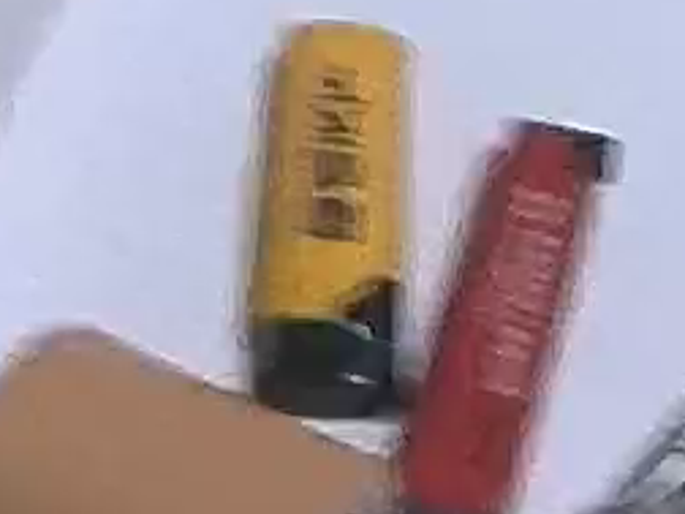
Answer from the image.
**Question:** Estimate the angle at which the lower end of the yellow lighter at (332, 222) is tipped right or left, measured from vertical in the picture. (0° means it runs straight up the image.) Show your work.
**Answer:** Ends: lower (322, 421); upper (344, 22)
Result: 3 degrees left

